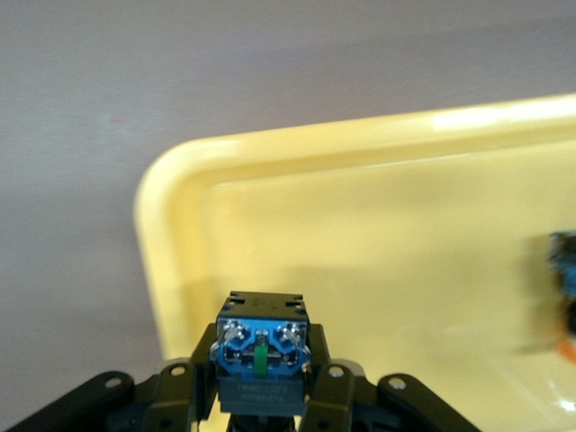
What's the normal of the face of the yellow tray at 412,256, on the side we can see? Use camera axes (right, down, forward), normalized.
(0.04, 0.18, -0.98)
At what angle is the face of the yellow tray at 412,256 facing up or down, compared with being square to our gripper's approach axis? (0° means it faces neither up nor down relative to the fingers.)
4 deg down
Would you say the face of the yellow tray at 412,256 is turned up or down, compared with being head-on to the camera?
down
